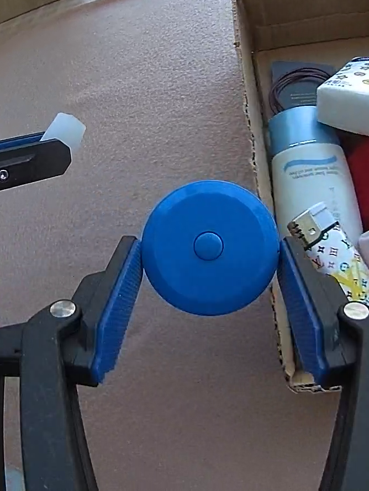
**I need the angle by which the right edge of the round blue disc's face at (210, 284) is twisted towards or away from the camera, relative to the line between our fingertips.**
Towards the camera by 5°

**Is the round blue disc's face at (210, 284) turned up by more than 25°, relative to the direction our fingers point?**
Yes

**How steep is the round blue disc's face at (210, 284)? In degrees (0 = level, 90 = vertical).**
13°

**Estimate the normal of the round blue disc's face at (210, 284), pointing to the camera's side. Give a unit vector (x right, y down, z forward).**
[-0.16, -0.08, -0.98]

